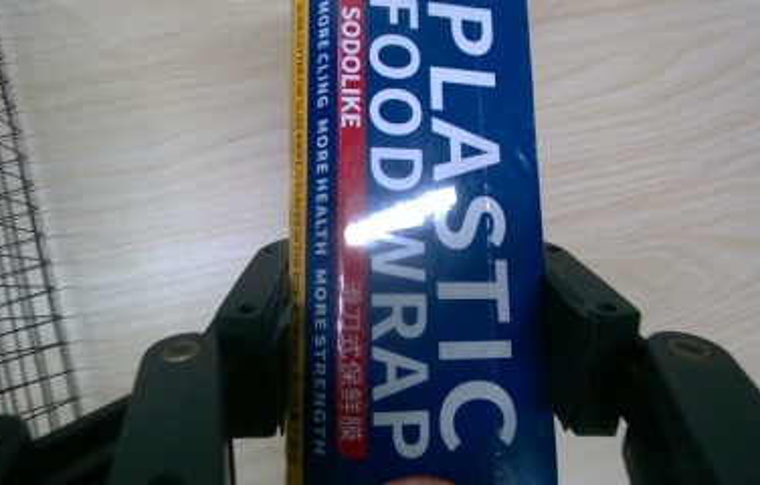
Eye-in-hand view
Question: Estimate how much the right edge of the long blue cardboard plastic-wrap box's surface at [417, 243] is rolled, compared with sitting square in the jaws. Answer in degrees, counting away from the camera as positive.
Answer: 8

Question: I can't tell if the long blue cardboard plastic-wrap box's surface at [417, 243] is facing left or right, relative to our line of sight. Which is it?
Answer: right

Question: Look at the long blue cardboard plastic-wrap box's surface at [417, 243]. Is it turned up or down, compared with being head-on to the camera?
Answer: up

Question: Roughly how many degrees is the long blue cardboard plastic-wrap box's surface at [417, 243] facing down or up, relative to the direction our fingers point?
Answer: up by 28 degrees

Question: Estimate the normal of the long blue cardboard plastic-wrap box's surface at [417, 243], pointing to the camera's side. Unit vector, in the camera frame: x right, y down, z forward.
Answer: (0.16, -0.18, -0.97)

